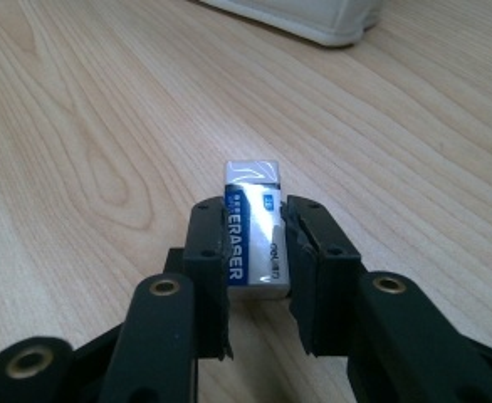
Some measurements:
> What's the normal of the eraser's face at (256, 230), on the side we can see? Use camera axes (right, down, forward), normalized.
(0.03, -0.43, -0.90)
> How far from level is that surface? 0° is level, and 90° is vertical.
7°
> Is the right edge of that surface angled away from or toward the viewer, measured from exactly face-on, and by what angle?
away by 3°
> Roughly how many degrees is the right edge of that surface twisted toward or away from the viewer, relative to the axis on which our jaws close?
toward by 2°
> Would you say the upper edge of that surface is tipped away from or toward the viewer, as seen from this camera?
away
